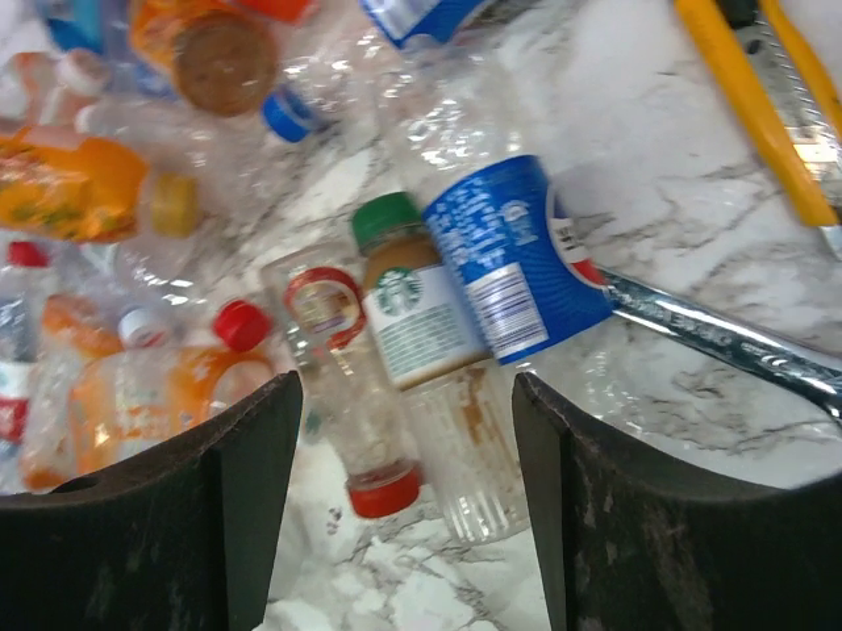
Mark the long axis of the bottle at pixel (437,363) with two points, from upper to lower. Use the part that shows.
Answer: (377,198) and (501,538)
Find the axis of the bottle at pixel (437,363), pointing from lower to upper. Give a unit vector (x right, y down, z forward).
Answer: [-0.34, -0.93, 0.13]
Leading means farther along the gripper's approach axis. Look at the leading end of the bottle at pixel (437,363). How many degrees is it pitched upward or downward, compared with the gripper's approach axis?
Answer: up by 33°
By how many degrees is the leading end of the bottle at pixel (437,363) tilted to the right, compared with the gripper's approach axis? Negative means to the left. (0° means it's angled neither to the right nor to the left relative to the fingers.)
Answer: -23
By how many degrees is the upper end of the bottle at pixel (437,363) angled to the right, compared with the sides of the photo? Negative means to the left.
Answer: -20
